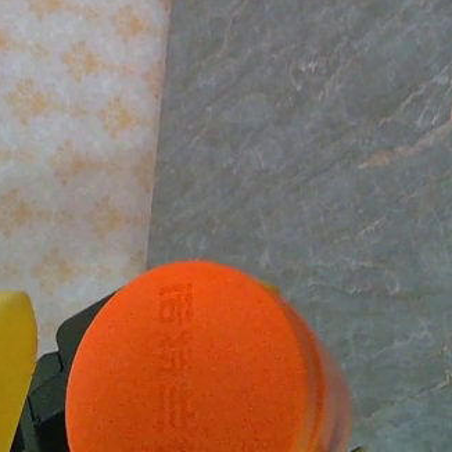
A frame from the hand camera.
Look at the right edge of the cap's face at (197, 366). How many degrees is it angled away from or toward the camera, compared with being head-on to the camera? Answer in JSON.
{"direction": "toward", "degrees": 16}

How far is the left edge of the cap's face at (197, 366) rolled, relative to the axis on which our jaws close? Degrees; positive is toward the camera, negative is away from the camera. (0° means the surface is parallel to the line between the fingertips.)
-10

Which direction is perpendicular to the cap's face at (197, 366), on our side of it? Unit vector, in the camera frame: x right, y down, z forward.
[-0.24, -0.35, -0.91]

